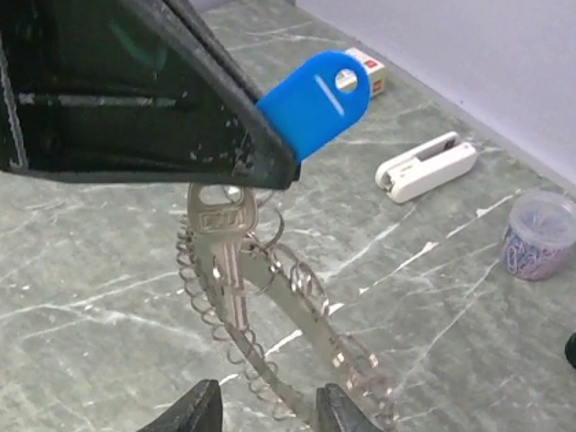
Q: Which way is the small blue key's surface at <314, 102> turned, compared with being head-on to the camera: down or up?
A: down
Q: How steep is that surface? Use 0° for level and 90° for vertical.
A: 71°
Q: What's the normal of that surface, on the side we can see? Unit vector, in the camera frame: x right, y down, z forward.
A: [-0.12, 0.44, -0.89]
